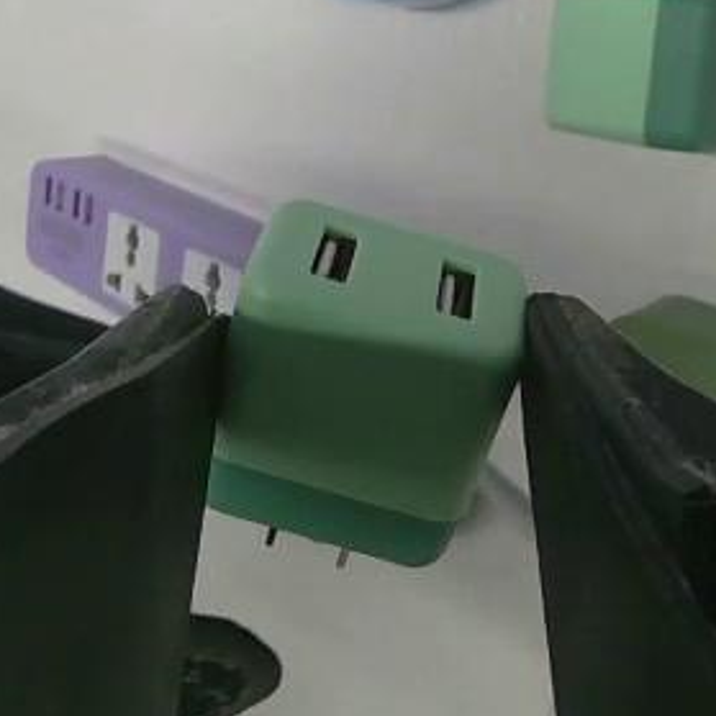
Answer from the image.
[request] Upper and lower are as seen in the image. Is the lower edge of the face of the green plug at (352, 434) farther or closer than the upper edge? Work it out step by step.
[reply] Normal (right, down, forward): [-0.12, 0.66, -0.75]
Result: Farther.
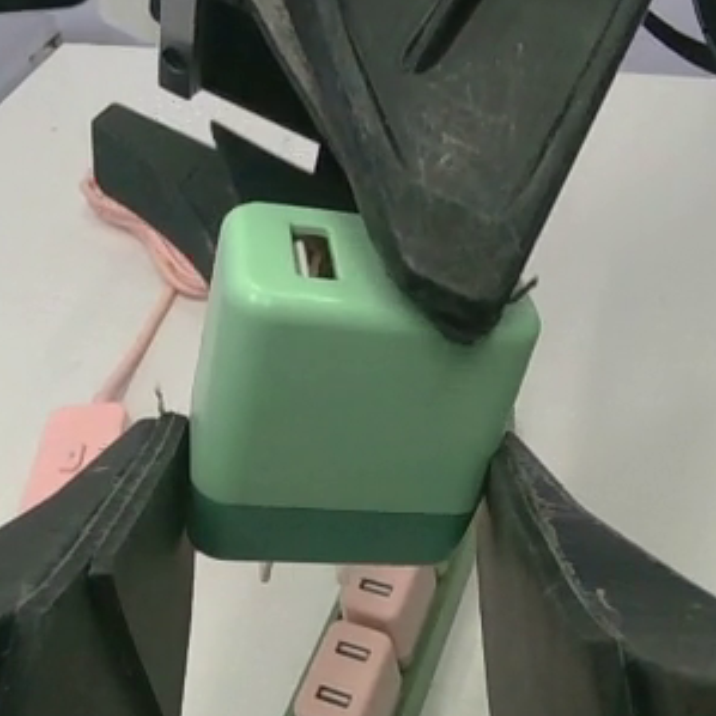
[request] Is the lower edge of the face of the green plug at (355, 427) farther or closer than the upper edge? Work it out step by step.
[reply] Normal (right, down, forward): [0.08, 0.56, -0.82]
Result: Farther.
